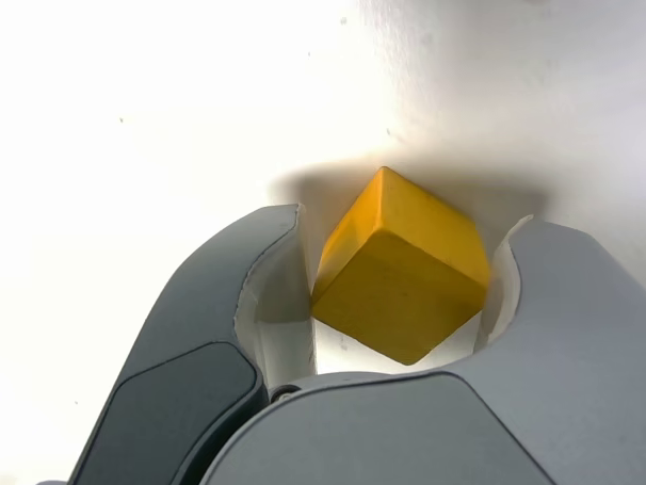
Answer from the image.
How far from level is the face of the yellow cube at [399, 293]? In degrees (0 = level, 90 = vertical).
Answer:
4 degrees
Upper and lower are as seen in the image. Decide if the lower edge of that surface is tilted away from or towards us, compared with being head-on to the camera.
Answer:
away from us
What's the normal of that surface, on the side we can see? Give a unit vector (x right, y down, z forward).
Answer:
x=-0.17, y=0.50, z=-0.85
